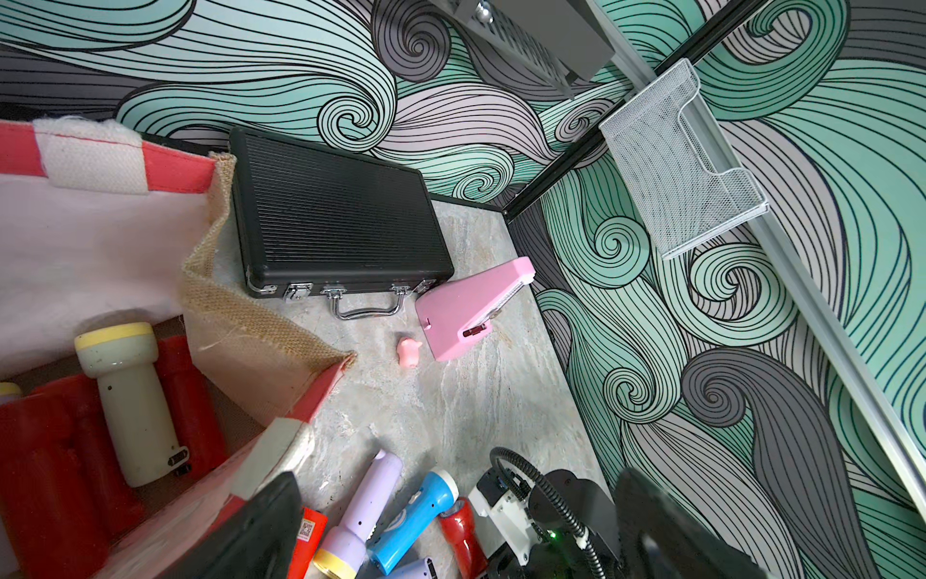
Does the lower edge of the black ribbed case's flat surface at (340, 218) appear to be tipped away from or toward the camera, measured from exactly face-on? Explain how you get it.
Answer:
Normal (right, down, forward): [0.58, -0.42, -0.70]
Result: Toward the camera.
